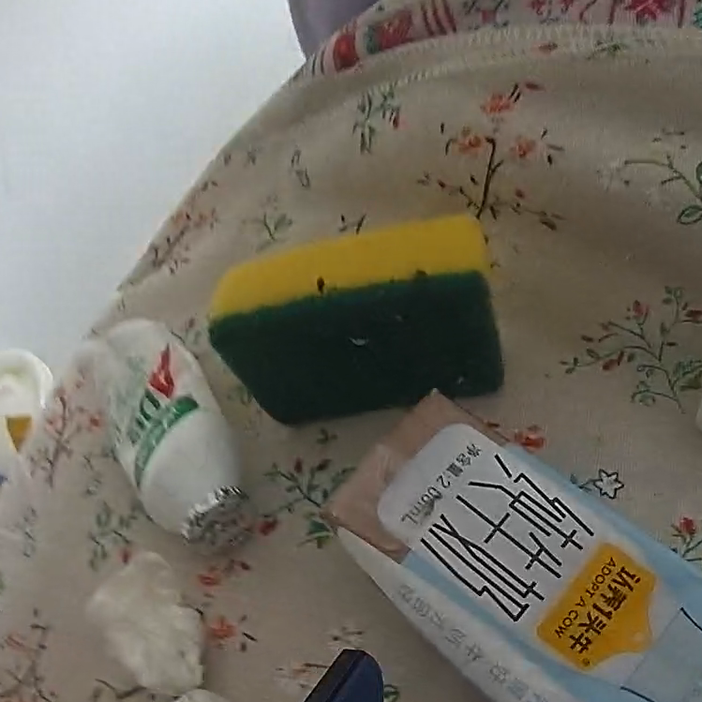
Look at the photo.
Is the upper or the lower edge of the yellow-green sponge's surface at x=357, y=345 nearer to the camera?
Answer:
the upper edge
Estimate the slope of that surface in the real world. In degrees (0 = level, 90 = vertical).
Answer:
90 degrees
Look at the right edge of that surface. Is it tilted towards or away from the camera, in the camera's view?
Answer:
towards the camera
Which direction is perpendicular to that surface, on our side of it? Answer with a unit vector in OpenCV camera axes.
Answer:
x=-0.10, y=0.76, z=-0.64
